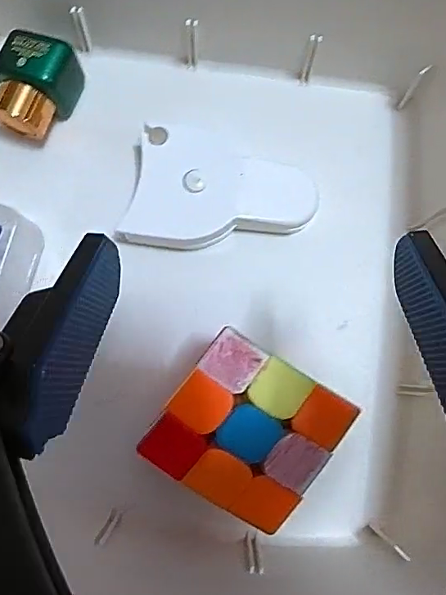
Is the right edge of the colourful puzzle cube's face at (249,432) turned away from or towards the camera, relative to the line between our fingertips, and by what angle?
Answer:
3 degrees away from the camera
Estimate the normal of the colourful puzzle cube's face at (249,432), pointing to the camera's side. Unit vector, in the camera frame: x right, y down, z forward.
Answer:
(-0.02, -0.15, -0.99)
